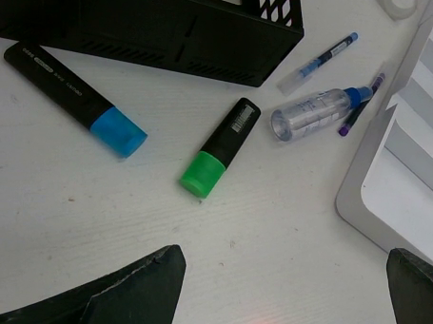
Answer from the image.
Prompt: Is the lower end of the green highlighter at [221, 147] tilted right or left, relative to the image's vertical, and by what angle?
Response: Left by 34°.

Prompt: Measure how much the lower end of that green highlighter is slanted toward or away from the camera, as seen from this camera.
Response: Toward by 31°.

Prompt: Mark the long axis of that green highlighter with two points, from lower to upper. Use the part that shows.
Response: [191, 193] and [252, 102]

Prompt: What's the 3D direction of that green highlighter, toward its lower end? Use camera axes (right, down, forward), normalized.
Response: (-0.49, 0.73, -0.47)

